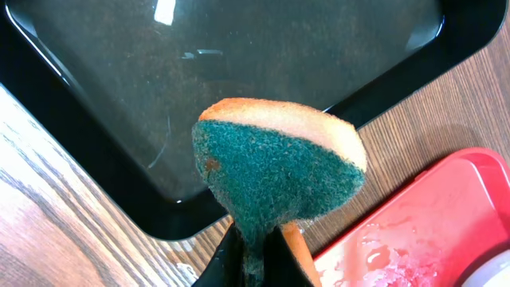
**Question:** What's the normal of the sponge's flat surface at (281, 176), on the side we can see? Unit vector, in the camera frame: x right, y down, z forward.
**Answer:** x=-0.04, y=0.15, z=-0.99

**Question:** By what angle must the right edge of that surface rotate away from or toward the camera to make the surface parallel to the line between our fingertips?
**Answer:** turn it 2 degrees away from the camera

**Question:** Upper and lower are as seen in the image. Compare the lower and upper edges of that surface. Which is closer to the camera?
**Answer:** upper

